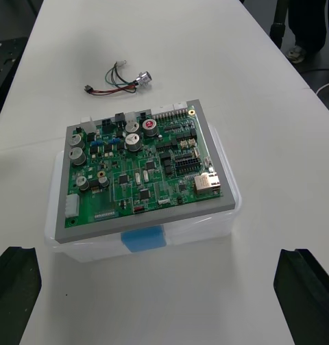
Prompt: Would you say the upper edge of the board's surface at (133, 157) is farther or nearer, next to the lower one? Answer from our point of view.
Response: Farther

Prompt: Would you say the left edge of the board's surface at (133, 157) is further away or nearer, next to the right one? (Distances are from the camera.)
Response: Further away

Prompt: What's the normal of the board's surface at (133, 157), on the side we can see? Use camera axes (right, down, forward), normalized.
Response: (-0.14, -0.50, -0.85)

